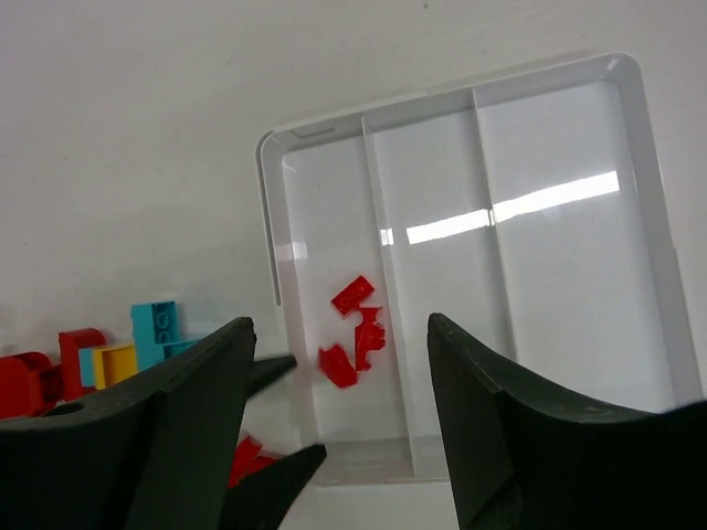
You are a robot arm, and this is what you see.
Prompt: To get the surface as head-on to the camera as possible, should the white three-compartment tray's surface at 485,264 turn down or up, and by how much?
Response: turn it down by 2°

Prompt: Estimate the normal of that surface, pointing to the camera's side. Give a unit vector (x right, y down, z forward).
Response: (-0.24, -0.03, -0.97)

